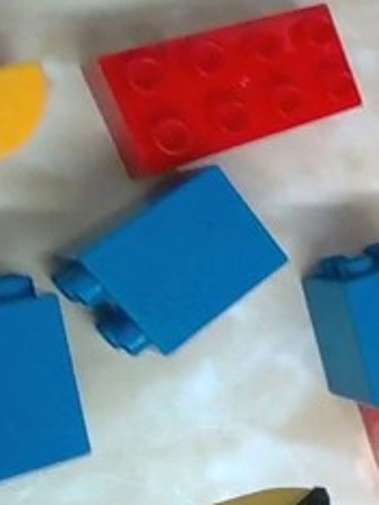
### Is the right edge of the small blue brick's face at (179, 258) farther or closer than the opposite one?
Farther

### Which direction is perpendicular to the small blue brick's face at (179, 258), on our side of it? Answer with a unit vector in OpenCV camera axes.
[0.28, 0.03, -0.96]

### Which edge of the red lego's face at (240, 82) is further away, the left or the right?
Right

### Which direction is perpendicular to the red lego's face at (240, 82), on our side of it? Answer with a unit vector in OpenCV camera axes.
[0.28, 0.02, -0.96]

